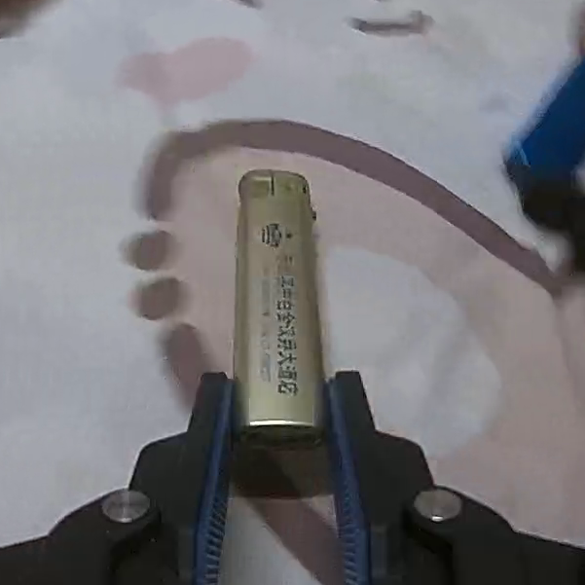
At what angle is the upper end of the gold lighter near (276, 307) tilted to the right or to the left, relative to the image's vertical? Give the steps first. Ends: upper (274, 170); lower (279, 442)
Result: left by 1 degree
